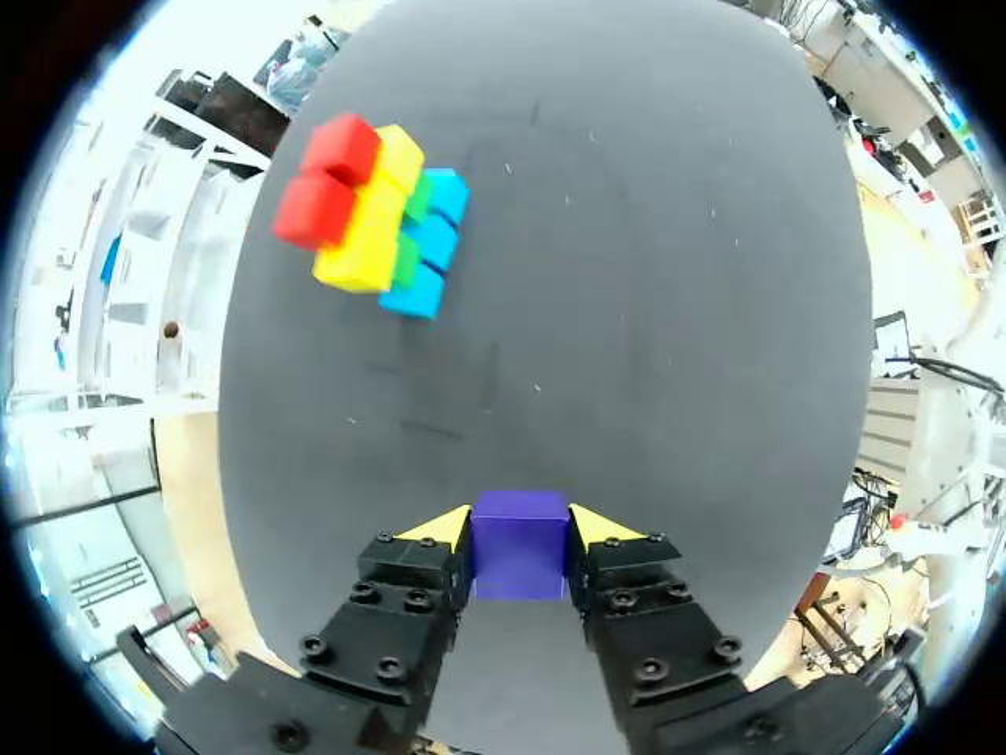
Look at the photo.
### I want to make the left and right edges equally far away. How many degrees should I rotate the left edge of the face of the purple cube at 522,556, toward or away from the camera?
Turn it toward the camera by 2 degrees.

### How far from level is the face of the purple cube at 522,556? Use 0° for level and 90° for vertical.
8 degrees.

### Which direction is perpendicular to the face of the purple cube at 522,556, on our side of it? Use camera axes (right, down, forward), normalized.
(-0.09, 0.05, -0.99)

